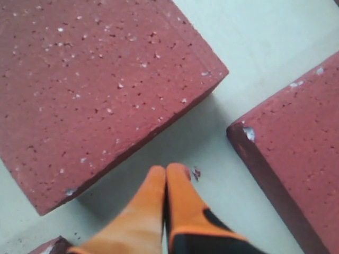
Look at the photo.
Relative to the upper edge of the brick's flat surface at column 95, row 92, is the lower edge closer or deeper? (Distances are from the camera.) Closer
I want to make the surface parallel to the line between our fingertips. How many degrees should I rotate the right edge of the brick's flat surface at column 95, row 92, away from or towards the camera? Turn it 1° towards the camera
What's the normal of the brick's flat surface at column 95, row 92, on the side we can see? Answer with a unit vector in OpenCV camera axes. [0.04, -0.08, -1.00]
